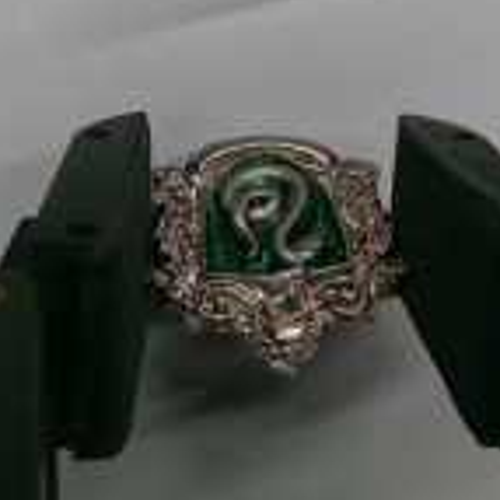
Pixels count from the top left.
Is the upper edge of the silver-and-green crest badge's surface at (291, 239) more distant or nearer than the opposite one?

more distant

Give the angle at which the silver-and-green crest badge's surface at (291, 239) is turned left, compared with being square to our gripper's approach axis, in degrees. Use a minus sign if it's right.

-6

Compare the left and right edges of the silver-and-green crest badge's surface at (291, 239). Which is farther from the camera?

right

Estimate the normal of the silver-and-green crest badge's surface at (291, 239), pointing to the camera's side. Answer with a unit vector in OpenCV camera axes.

(0.11, -0.34, -0.93)

